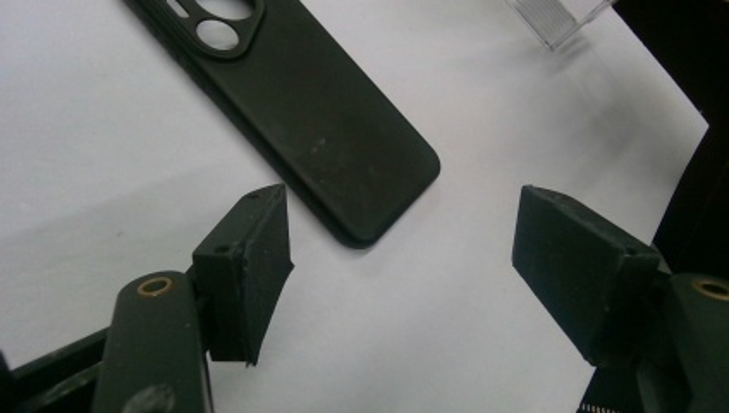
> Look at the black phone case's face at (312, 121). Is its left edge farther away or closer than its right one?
Closer
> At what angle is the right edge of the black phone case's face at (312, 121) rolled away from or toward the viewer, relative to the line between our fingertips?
26 degrees away from the viewer
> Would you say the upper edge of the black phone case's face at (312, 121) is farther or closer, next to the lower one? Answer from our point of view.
Farther
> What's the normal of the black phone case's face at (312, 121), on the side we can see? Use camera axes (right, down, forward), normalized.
x=0.45, y=-0.36, z=-0.82
